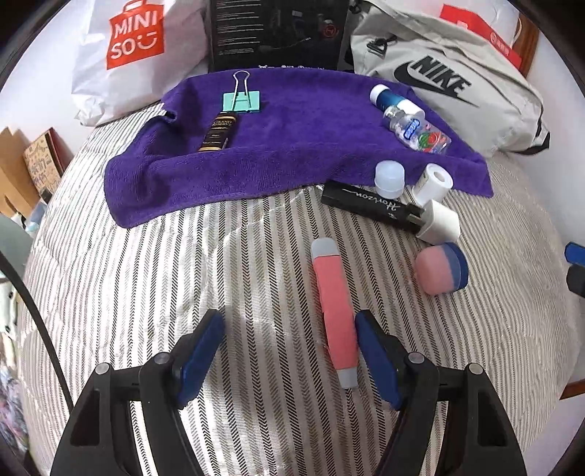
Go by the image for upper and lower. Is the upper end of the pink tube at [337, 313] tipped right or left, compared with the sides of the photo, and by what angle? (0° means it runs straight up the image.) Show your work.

Ends: upper [322, 238]; lower [349, 388]
Result: Left by 10°.

